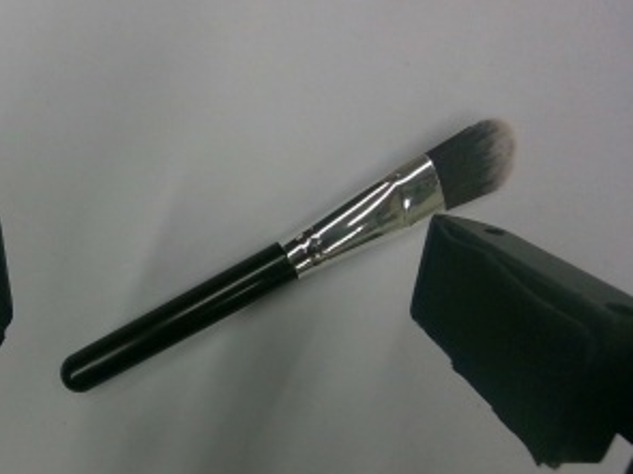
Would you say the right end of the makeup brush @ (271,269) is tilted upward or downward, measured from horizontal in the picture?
Up.
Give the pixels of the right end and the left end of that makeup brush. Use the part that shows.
(515,138) and (63,380)
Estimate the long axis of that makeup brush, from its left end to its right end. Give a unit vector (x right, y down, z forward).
[0.86, -0.48, 0.17]
